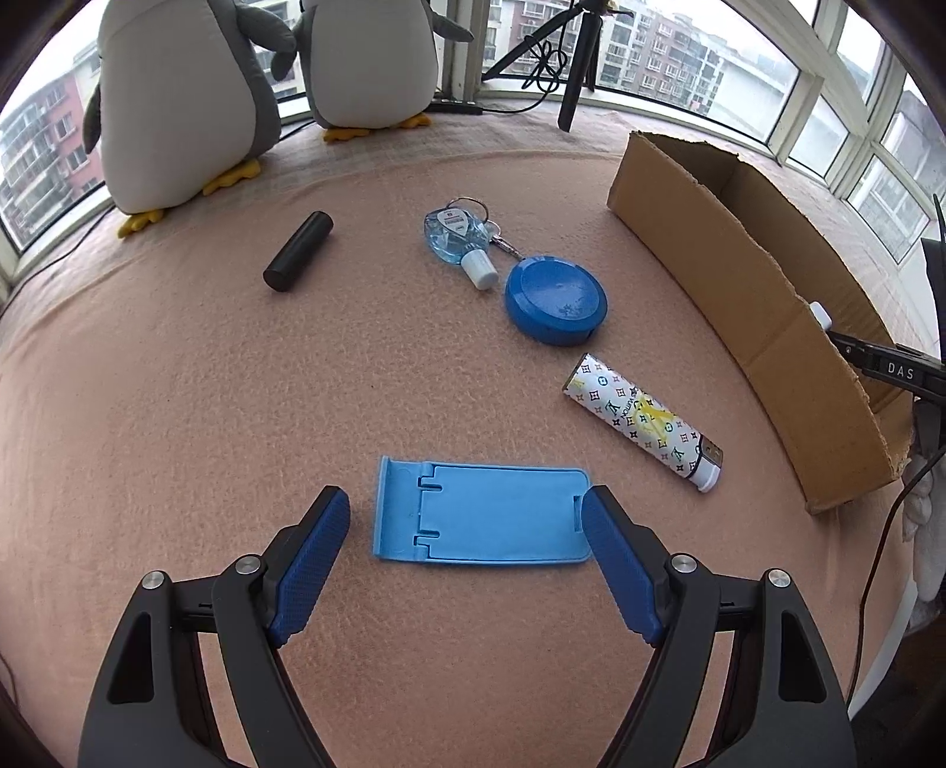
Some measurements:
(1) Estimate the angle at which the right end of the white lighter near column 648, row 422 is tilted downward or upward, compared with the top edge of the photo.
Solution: Downward by 37°.
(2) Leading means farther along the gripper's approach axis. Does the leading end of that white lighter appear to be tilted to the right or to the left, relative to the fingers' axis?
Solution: To the left.
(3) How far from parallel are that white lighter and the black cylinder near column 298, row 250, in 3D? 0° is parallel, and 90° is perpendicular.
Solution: 67°.
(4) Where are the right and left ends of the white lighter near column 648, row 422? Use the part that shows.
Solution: column 719, row 478 and column 573, row 370
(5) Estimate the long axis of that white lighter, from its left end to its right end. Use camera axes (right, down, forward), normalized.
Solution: x=0.80, y=0.56, z=-0.21
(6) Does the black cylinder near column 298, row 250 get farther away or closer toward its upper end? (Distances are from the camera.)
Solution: Farther away.
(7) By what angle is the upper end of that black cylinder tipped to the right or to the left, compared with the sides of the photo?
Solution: To the right by 35°.
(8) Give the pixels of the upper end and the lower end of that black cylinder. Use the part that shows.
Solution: column 326, row 213 and column 273, row 289
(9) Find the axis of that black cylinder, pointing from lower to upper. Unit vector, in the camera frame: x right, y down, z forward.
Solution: x=0.23, y=-0.87, z=0.43
